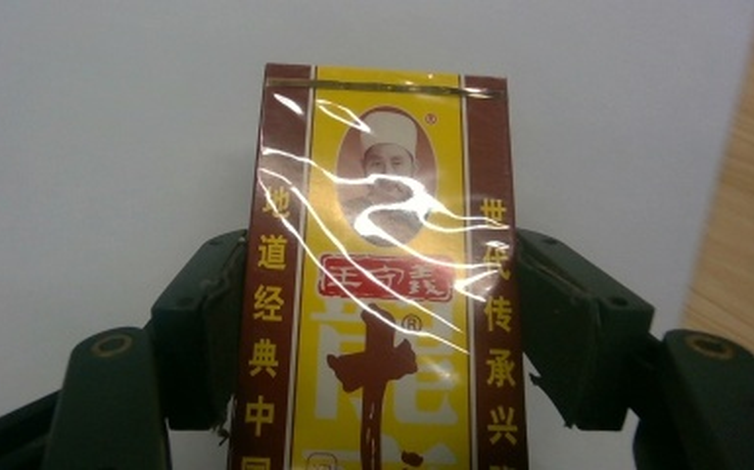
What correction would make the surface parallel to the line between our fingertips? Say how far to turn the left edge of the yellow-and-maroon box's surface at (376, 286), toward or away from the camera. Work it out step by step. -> Normal (right, down, forward): [0.10, -0.23, -0.97]
Line between the fingertips: [1.00, 0.01, 0.09]
Result: turn it 1° away from the camera
